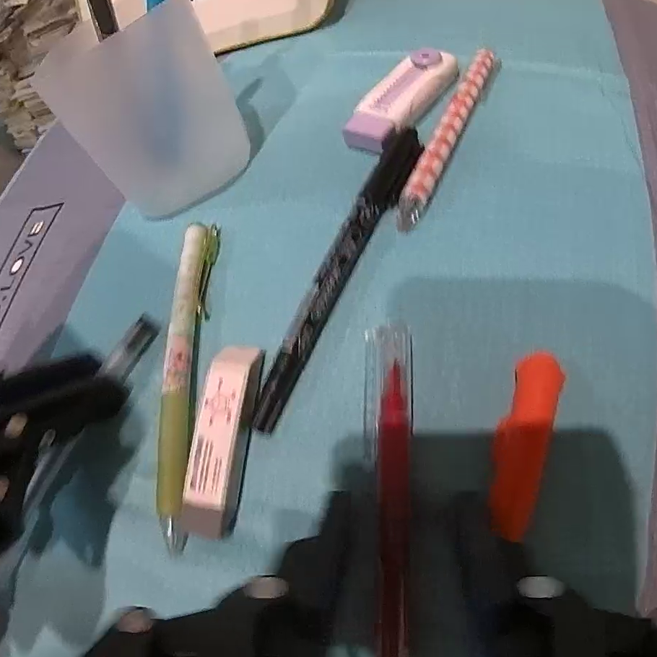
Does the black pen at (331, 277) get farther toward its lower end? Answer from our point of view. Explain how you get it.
Ends: lower (258, 430); upper (415, 129)
Axis, upper to lower (right, down, forward): x=-0.41, y=0.86, z=-0.29
Result: no
